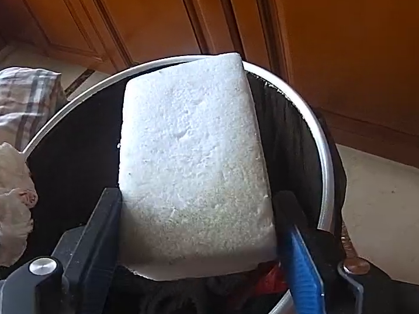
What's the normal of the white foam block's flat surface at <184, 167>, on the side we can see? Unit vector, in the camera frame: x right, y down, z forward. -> [-0.23, -0.48, -0.85]
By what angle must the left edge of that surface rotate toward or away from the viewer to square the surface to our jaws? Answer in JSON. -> {"turn": "toward", "degrees": 16}
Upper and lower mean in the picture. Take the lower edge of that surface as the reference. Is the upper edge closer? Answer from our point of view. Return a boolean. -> false
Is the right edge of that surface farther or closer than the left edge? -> closer
